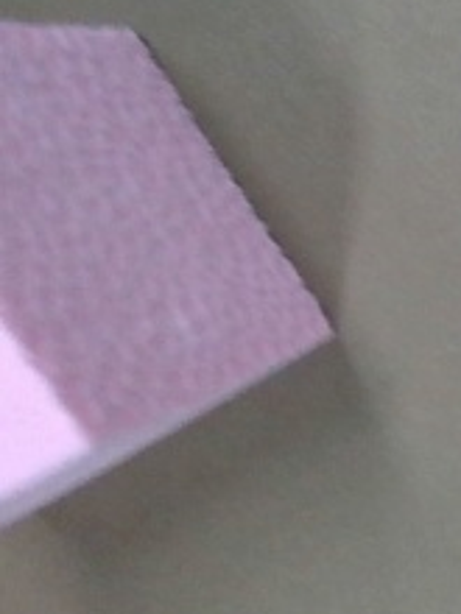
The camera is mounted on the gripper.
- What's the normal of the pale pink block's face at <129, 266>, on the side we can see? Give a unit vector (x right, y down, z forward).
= x=0.68, y=-0.47, z=-0.56
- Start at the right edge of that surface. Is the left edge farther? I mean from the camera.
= no
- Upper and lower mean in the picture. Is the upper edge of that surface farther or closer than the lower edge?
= farther
